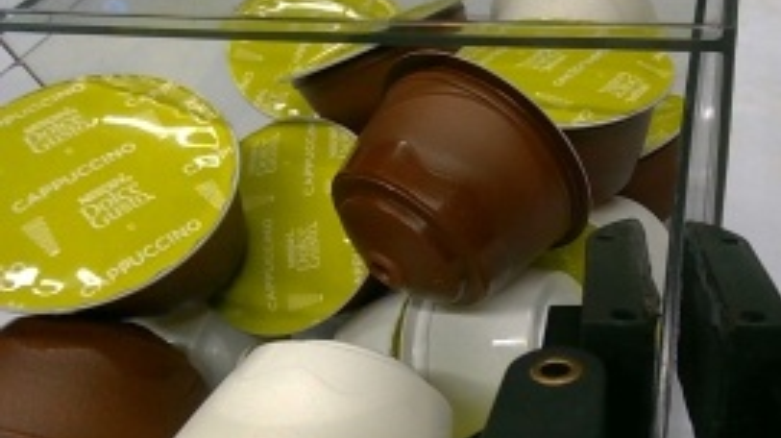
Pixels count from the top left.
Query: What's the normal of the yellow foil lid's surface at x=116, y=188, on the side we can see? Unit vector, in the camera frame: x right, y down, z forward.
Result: (-0.18, -0.42, -0.89)
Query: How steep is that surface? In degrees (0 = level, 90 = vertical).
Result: 21°
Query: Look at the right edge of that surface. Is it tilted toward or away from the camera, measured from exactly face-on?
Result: toward
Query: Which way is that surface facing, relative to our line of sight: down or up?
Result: up
